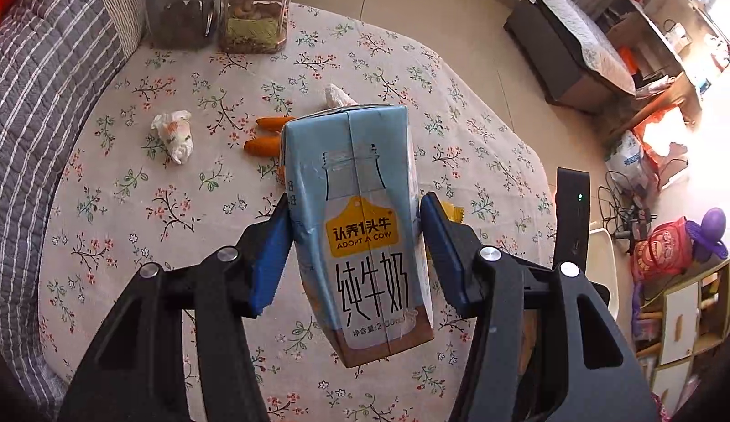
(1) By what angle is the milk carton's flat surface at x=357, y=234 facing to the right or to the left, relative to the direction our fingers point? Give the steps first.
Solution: Normal (right, down, forward): (0.19, 0.22, -0.96)
Fingers: (-0.03, -0.52, 0.85)
Result: Right by 9°
